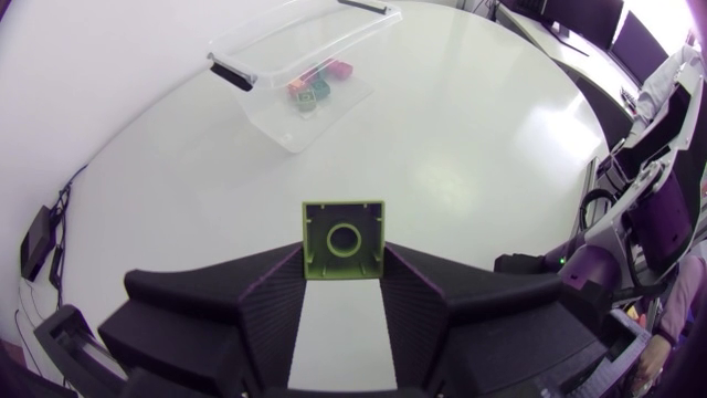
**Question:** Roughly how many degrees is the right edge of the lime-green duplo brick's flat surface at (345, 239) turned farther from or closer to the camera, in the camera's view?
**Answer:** 0°

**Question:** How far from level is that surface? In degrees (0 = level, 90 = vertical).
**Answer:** 23°

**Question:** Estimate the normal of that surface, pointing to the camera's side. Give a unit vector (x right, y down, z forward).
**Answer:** (0.03, -0.05, -1.00)

